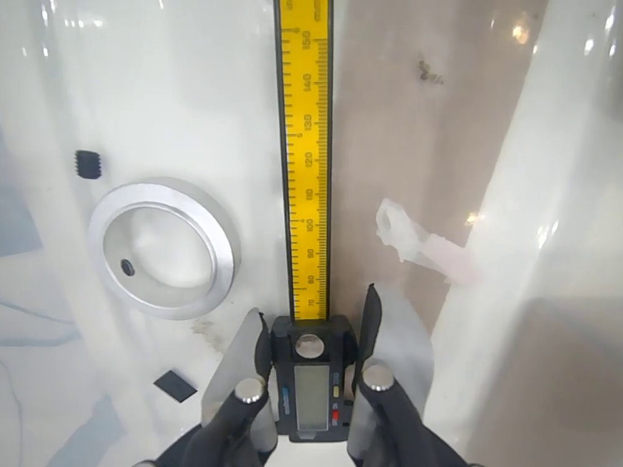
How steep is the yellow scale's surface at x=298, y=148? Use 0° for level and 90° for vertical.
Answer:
1 deg
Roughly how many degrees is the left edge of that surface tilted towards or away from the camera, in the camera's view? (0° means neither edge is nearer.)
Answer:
1 deg towards
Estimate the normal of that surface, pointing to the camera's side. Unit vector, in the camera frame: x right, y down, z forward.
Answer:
(0.05, 0.25, -0.97)
